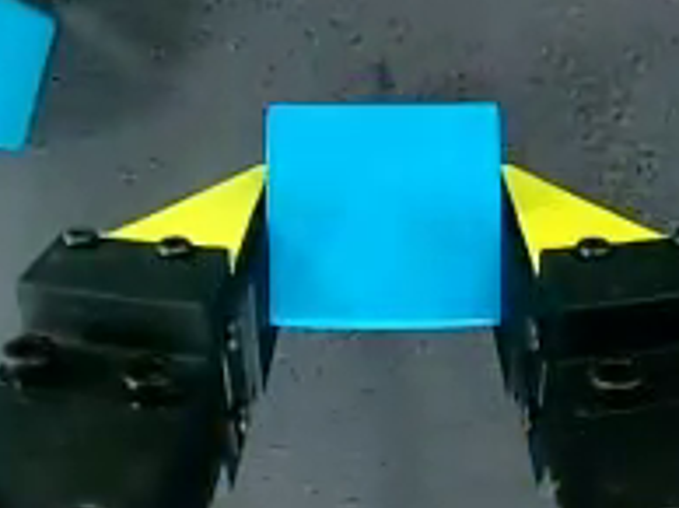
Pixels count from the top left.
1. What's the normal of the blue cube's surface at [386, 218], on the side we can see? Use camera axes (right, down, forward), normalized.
(-0.08, 0.05, -1.00)
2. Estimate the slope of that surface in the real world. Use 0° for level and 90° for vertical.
4°
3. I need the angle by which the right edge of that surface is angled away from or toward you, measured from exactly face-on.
1° toward
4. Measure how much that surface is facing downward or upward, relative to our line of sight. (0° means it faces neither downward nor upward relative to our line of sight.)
0°
